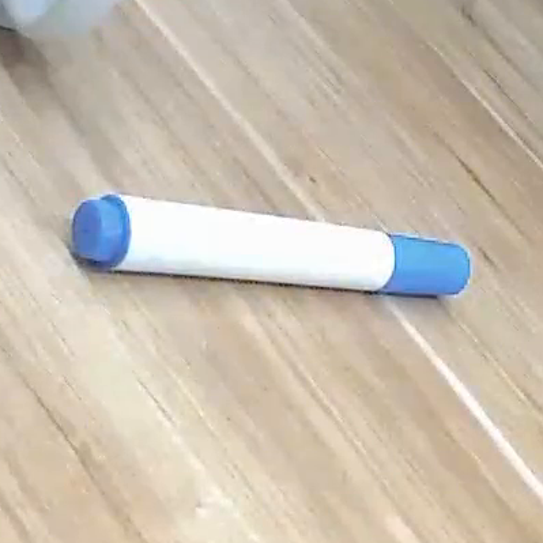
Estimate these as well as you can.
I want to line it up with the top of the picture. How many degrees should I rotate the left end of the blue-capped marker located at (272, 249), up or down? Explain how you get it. Ends: left (71, 226); right (471, 273)
Result: turn it 7 degrees down
